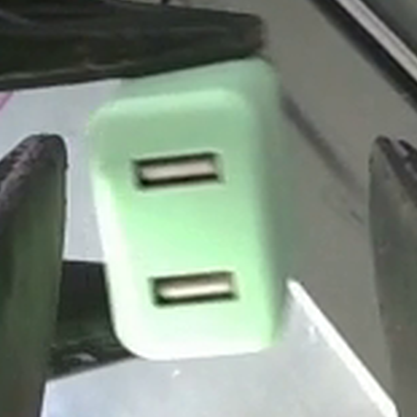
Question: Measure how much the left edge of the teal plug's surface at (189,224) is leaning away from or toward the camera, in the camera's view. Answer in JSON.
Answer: {"direction": "away", "degrees": 11}

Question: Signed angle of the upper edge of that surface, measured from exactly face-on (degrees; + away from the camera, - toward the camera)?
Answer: -16

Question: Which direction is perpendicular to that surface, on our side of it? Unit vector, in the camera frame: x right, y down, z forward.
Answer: x=-0.17, y=0.26, z=-0.95

